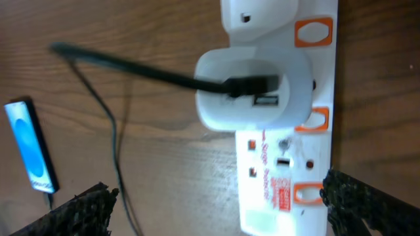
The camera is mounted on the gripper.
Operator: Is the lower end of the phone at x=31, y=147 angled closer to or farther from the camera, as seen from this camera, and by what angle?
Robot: 11 degrees farther from the camera
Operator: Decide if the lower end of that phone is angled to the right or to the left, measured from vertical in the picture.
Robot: to the right
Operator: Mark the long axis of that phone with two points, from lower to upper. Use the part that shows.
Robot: x=46, y=195 and x=16, y=98
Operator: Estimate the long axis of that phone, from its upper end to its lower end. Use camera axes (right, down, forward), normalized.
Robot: x=0.13, y=0.97, z=0.20
